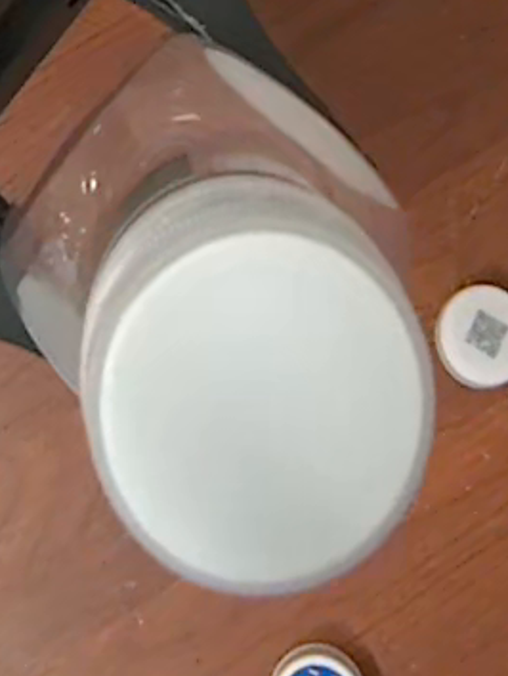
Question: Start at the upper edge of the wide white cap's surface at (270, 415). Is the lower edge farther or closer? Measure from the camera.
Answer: Farther.

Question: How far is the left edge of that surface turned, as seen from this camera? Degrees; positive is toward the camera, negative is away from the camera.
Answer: 5

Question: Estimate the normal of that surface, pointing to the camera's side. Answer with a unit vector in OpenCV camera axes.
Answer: [0.08, 0.28, -0.96]

